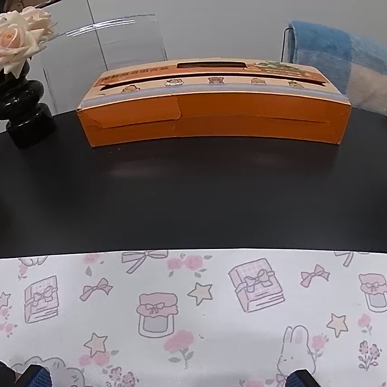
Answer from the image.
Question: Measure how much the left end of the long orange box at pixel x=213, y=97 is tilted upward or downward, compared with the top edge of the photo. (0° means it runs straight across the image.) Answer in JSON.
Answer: {"direction": "up", "degrees": 1}

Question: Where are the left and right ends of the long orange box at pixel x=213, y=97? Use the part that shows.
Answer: x=76, y=110 and x=350, y=115

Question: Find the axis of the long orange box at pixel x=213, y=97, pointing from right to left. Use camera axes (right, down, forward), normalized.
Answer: [-1.00, -0.01, 0.06]

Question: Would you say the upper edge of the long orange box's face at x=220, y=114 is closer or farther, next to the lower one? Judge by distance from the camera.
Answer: closer

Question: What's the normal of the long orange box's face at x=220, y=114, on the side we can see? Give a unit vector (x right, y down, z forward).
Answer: [-0.02, 0.69, -0.72]

